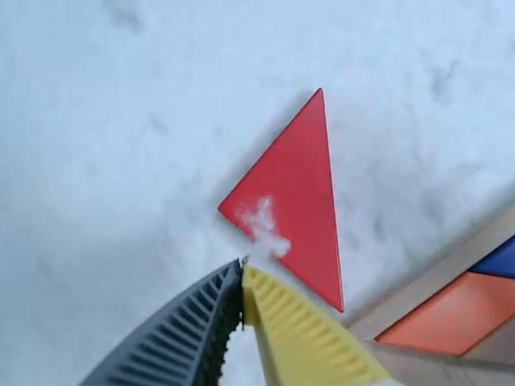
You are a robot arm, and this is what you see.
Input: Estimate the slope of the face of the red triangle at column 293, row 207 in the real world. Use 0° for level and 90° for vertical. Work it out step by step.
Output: Normal (right, down, forward): (-0.01, -0.08, -1.00)
Up: (0.01, -0.08, -1.00)
Result: 1°
